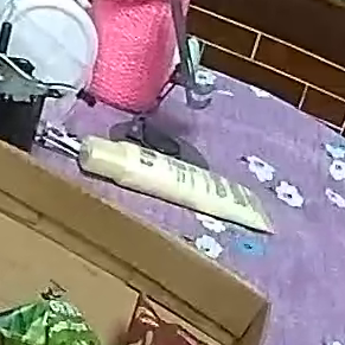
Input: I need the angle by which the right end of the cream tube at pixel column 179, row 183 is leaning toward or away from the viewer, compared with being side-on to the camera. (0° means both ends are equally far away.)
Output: Away by 20°
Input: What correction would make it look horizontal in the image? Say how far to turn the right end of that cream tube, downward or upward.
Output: Turn it up by 21°
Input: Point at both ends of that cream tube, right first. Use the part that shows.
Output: column 274, row 221 and column 81, row 148
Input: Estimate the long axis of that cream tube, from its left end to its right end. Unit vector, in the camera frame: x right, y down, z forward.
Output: x=0.90, y=0.30, z=0.32
